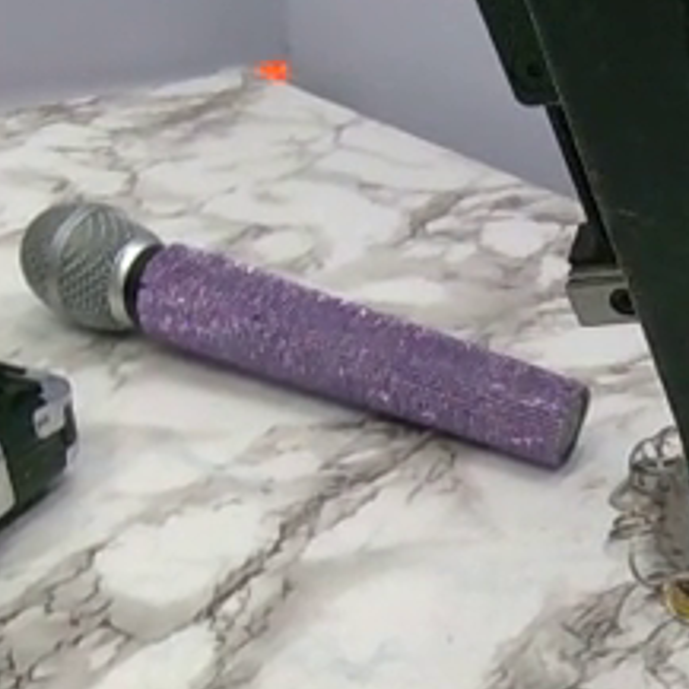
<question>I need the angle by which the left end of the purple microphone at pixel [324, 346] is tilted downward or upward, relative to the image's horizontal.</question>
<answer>Upward by 19°</answer>
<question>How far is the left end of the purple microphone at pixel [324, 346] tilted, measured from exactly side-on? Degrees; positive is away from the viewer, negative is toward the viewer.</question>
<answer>25</answer>
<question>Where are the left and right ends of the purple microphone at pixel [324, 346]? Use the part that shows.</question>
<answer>[21, 243] and [579, 432]</answer>
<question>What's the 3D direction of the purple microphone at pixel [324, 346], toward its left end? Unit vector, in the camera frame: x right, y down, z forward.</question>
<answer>(-0.87, -0.28, 0.40)</answer>
